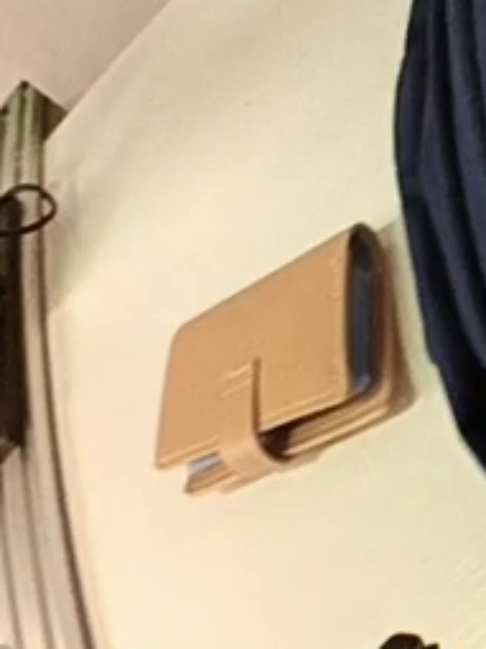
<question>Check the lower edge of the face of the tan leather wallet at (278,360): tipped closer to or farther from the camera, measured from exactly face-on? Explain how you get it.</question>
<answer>Normal (right, down, forward): (-0.73, -0.40, -0.56)
Result: closer to the camera</answer>
